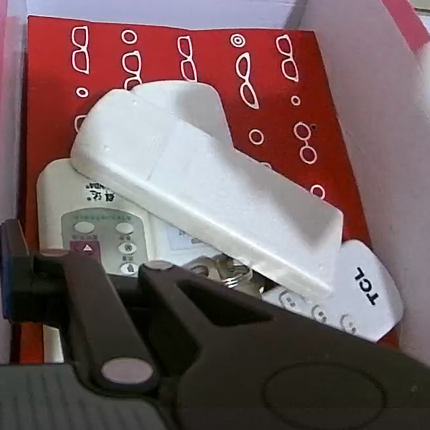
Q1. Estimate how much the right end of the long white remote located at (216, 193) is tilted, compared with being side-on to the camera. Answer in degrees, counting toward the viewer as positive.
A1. -10

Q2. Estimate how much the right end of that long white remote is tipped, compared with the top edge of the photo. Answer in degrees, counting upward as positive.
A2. -30

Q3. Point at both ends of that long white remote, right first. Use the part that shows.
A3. (343, 270) and (85, 118)

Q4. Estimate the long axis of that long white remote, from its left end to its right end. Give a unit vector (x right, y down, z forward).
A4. (0.85, 0.49, 0.17)

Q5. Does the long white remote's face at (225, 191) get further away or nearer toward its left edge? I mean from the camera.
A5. nearer

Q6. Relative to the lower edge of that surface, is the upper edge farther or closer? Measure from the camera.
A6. farther

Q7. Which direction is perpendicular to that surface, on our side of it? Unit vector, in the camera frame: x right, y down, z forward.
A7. (0.42, -0.45, -0.79)

